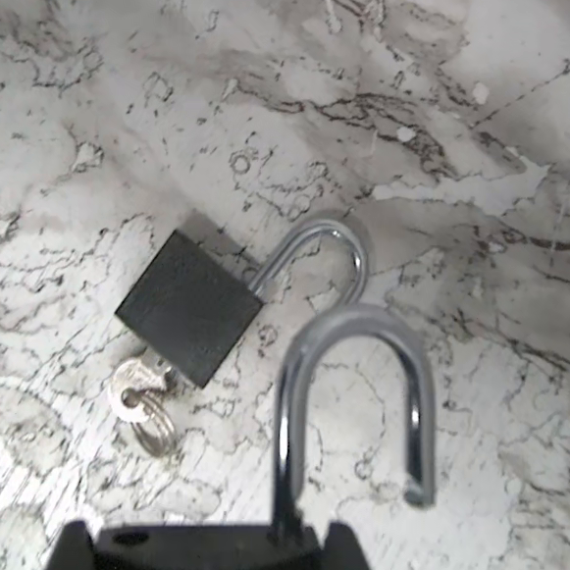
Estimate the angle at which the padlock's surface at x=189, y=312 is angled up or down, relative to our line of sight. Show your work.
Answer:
Normal (right, down, forward): x=0.06, y=0.04, z=-1.00
Result: 5 deg down
